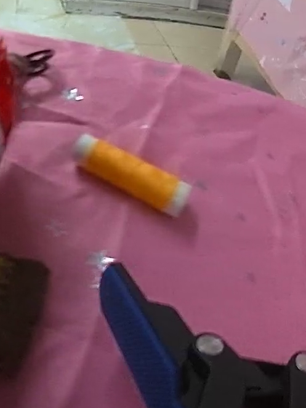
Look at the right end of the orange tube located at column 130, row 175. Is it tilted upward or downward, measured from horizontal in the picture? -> Down
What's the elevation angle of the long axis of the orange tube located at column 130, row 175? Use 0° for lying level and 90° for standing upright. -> 3 deg
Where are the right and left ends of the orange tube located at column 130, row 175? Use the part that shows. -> column 185, row 205 and column 74, row 145
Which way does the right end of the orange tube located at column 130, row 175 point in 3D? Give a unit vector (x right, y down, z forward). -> x=0.88, y=0.48, z=-0.01
